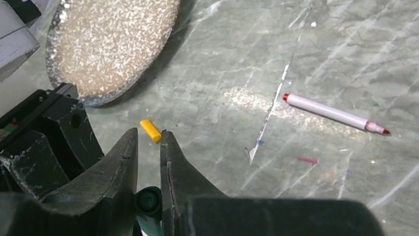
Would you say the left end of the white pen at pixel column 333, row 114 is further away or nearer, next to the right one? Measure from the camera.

further away

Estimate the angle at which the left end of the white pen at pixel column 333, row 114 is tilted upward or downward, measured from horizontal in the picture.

19 degrees up

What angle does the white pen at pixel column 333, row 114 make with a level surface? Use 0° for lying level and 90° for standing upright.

0 degrees

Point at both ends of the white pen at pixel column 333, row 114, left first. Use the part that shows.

column 283, row 96 and column 390, row 133

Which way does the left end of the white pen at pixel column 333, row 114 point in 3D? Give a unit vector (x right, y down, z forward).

[-0.78, -0.36, 0.51]

